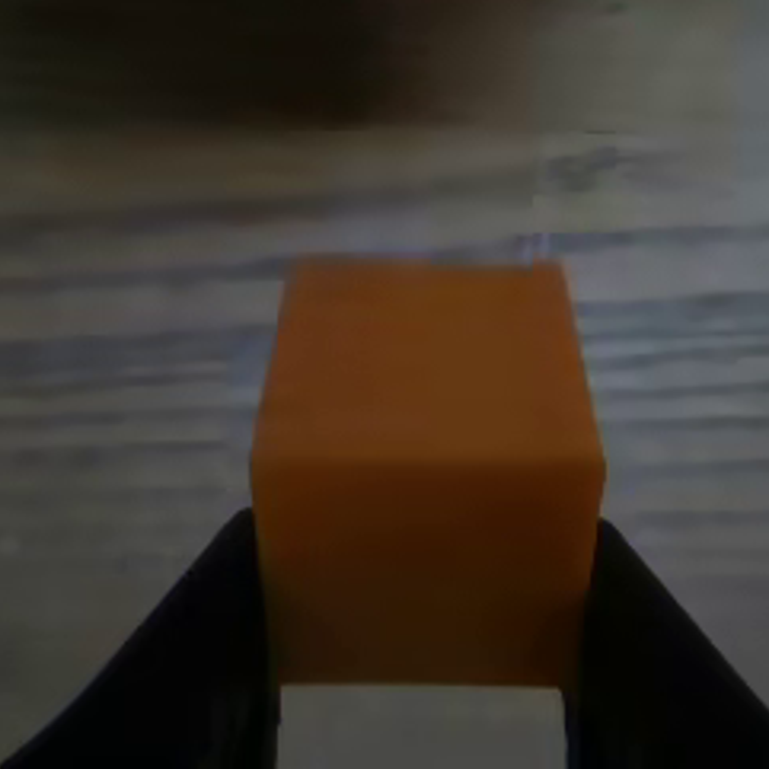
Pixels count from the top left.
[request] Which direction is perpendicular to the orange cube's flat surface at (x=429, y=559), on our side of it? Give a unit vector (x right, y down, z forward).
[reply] [-0.06, 0.54, -0.84]
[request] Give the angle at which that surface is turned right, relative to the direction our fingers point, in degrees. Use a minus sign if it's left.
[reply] 1
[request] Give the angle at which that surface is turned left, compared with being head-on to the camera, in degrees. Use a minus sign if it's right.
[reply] 2
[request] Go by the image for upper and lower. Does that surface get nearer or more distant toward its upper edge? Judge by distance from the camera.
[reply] nearer
